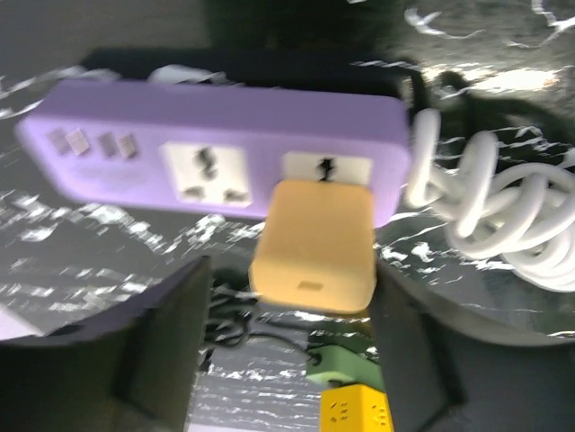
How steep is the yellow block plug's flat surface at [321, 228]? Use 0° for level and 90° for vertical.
89 degrees

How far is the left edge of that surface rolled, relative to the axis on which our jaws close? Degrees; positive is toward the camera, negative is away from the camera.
1

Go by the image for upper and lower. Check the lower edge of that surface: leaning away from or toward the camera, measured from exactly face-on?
toward the camera

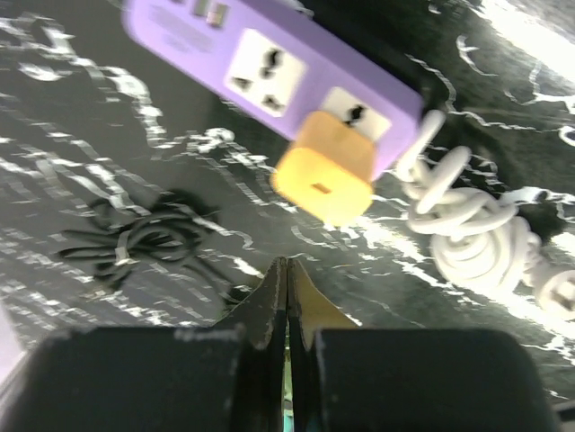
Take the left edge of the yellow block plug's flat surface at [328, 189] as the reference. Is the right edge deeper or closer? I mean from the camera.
closer

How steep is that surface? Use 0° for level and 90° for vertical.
1 degree

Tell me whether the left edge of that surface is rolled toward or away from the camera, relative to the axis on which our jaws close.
away from the camera

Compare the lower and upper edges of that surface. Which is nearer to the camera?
the upper edge

